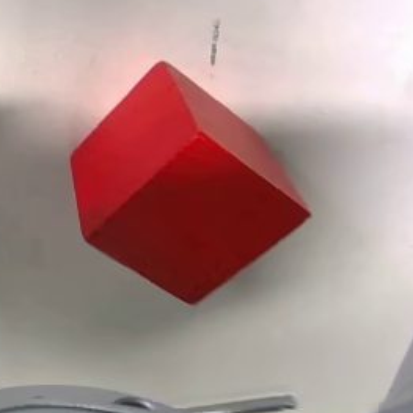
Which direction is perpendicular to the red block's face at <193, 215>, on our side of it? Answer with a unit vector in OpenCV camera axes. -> (0.22, 0.59, -0.77)
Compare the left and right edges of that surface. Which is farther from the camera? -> right
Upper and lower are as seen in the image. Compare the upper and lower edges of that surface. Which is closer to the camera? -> upper
